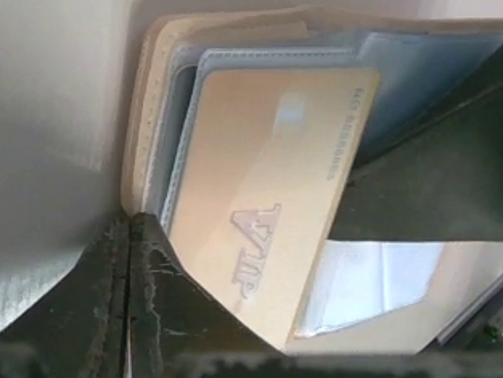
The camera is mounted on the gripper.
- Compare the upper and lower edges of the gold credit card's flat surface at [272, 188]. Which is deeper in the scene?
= The lower edge
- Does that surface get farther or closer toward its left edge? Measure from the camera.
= Closer
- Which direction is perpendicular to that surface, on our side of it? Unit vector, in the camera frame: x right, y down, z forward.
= (0.58, 0.44, -0.68)
